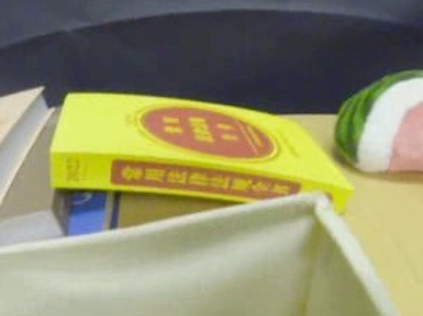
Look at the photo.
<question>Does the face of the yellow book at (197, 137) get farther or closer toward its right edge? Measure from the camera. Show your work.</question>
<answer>Normal (right, down, forward): (0.24, -0.86, -0.45)
Result: farther</answer>
